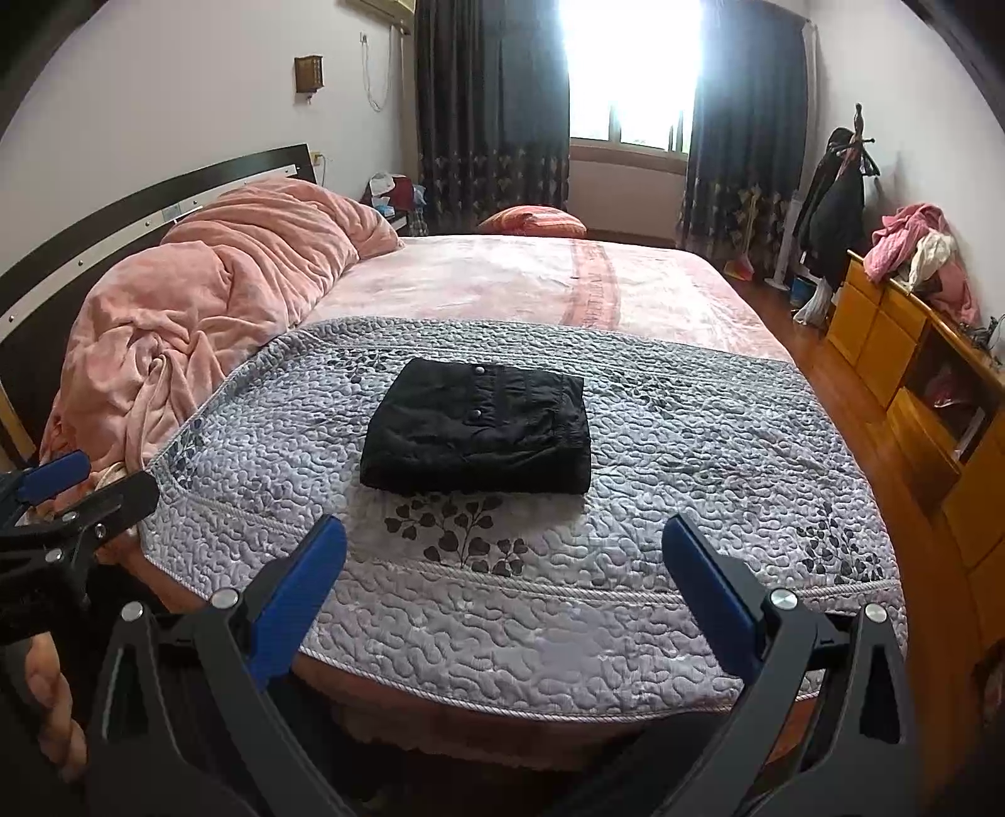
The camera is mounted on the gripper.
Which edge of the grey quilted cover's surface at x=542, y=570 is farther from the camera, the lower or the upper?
The upper edge.

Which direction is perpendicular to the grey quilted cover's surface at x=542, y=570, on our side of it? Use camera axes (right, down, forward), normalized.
x=-0.02, y=-0.74, z=-0.67

